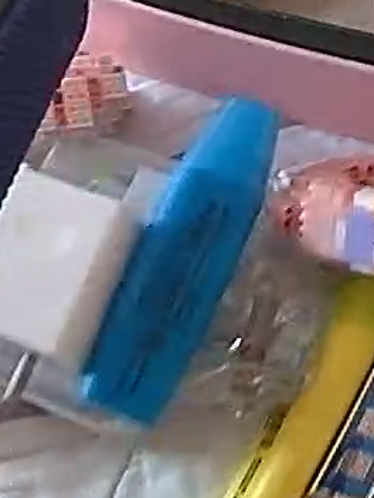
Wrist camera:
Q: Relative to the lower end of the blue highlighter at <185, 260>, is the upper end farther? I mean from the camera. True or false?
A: True
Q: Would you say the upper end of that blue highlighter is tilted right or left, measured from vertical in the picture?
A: Right
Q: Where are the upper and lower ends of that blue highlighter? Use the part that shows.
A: <257, 102> and <113, 414>
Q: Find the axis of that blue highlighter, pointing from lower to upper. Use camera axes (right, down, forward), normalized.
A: x=0.40, y=-0.89, z=0.23
